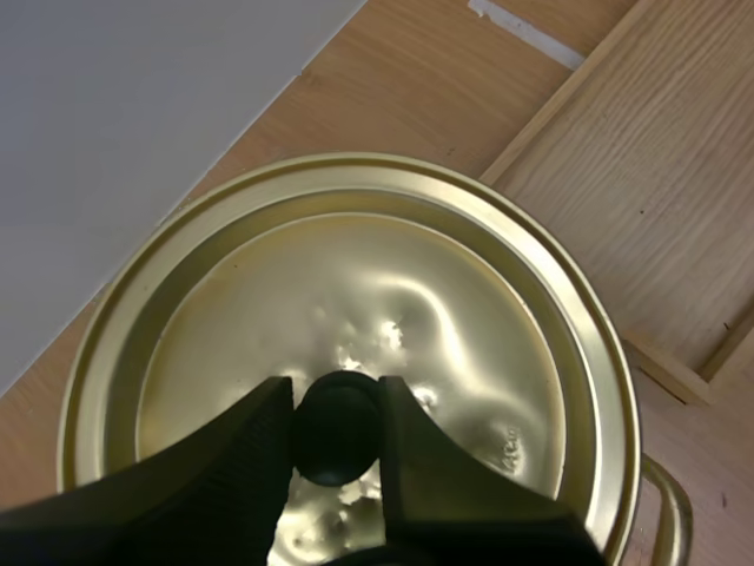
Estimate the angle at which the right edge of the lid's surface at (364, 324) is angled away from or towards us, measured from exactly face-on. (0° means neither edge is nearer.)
6 deg towards

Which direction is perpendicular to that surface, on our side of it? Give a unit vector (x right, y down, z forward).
[-0.07, -0.07, -1.00]

